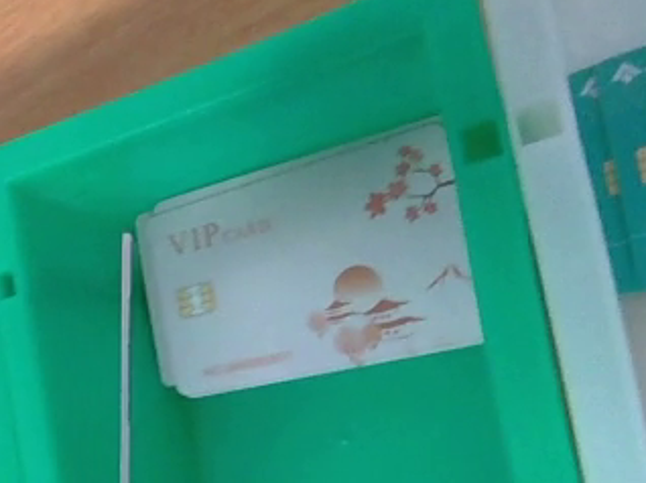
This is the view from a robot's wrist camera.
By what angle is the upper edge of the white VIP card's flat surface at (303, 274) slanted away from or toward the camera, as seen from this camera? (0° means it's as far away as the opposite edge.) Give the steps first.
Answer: Normal (right, down, forward): [-0.28, -0.09, -0.96]
Result: Away by 3°
